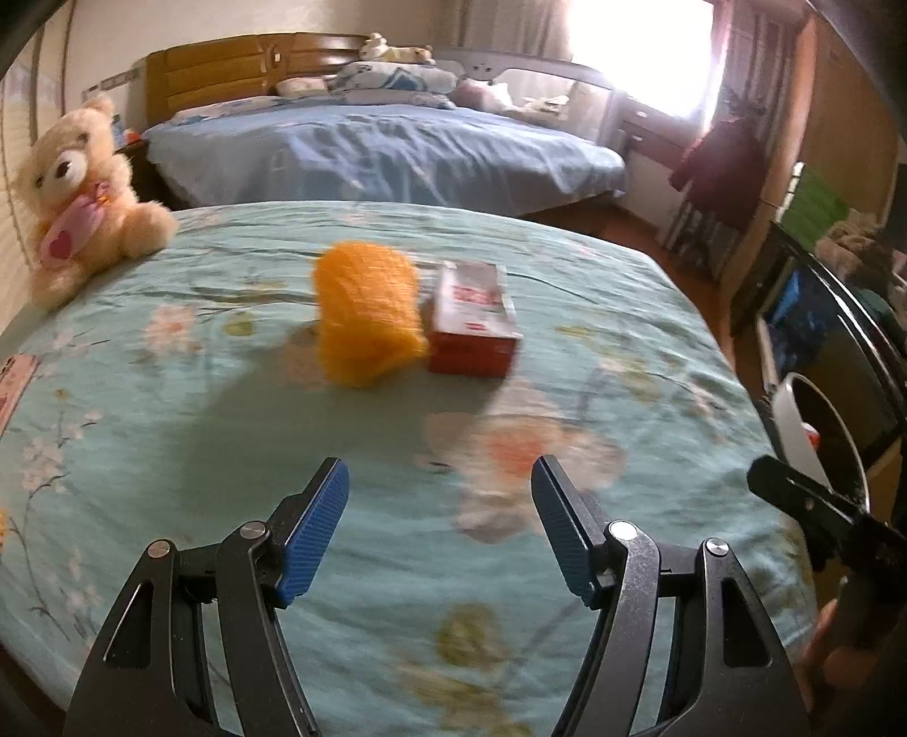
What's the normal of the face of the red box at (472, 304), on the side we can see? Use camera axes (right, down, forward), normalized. [0.15, -0.69, -0.71]
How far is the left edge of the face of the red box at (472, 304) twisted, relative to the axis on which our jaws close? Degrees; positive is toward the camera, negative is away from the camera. 6
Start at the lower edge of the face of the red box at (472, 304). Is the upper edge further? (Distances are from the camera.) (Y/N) Y
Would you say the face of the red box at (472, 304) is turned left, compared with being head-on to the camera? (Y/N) N
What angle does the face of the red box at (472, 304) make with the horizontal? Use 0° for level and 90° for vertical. 1°
